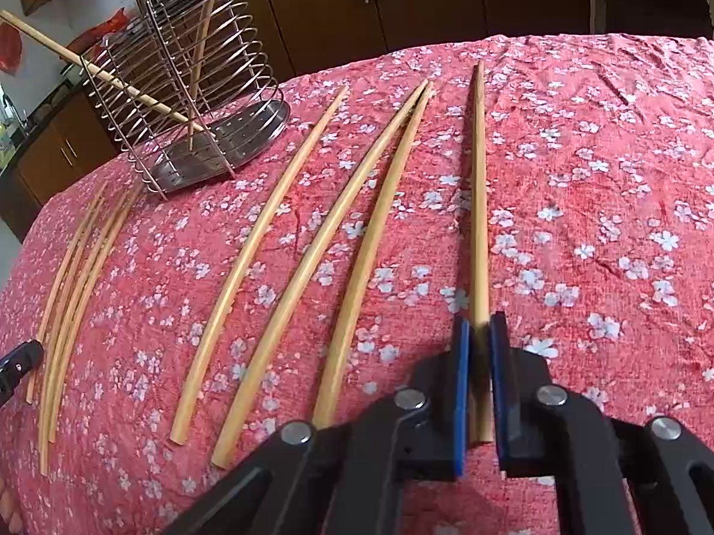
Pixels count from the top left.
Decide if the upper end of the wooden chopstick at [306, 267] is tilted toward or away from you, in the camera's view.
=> Away from me
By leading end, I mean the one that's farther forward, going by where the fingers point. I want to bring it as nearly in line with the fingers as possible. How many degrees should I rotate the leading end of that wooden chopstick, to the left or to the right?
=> Turn it 16 degrees to the left
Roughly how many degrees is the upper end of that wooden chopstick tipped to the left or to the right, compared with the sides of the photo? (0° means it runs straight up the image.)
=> 28 degrees to the right
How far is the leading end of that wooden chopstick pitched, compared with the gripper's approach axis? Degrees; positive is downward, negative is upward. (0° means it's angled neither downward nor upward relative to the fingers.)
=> -37
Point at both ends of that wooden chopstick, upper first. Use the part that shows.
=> [426, 80] and [220, 467]
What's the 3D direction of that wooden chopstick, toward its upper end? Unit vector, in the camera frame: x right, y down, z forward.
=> [0.39, -0.81, 0.44]
